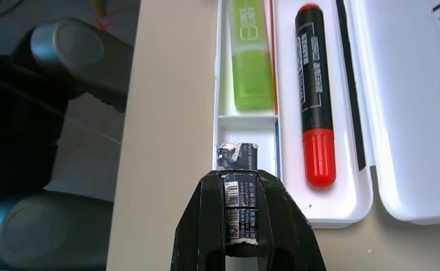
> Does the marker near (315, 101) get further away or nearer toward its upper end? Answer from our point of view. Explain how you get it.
Ends: upper (308, 3); lower (320, 188)
Axis, lower to upper (right, down, forward): [0.04, -0.93, 0.37]
Result: further away
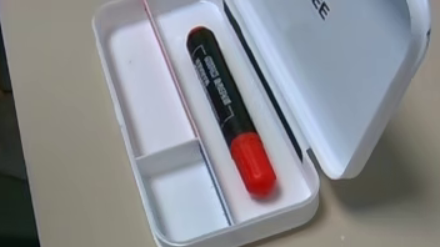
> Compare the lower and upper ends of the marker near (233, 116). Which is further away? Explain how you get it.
Ends: lower (267, 195); upper (195, 28)
Axis, upper to lower (right, down, forward): [0.29, 0.67, -0.69]
Result: the upper end
